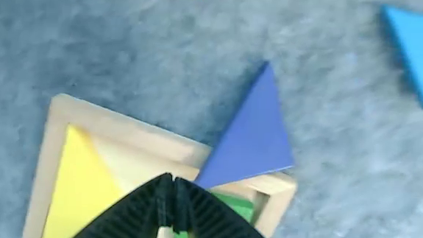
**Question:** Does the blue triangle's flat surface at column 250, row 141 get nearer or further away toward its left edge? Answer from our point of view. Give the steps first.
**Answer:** Normal (right, down, forward): (0.13, 0.17, -0.98)
Result: Nearer

